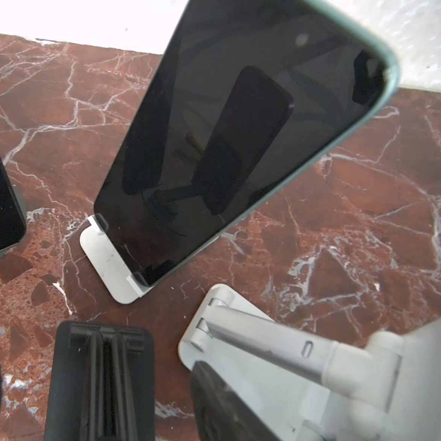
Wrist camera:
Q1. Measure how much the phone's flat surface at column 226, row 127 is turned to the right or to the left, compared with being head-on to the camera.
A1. Left by 27 degrees.

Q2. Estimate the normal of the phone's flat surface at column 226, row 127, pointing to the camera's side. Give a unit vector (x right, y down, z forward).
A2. (-0.48, 0.32, -0.82)

